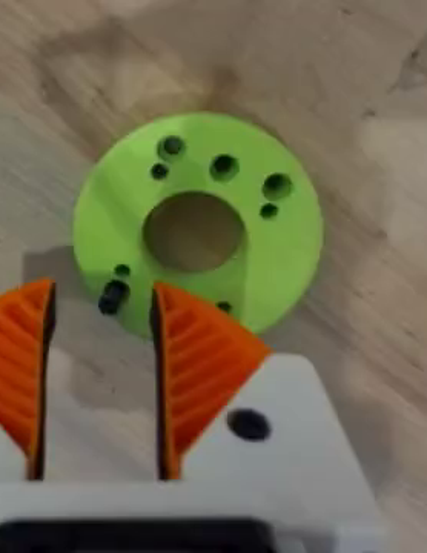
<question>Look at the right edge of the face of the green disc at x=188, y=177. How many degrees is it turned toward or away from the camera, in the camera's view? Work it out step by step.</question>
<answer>Normal (right, down, forward): [0.11, 0.40, -0.91]
Result: 4° away from the camera</answer>
